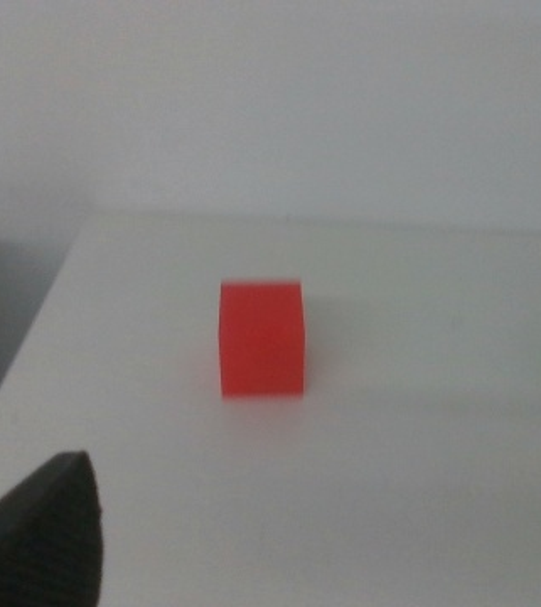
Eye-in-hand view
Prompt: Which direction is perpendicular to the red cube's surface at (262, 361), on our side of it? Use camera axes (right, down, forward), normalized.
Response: (0.02, 0.62, -0.78)

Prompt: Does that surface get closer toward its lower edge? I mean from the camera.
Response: no

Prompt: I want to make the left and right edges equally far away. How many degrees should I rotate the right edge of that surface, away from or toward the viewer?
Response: turn it toward the viewer by 1 degree

